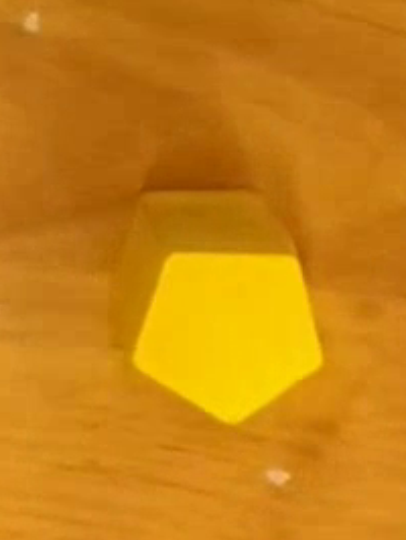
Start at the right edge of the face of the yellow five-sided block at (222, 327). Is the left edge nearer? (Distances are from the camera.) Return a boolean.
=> true
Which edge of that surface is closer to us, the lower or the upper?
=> the upper edge
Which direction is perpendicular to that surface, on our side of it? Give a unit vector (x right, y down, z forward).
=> x=0.15, y=0.33, z=-0.93
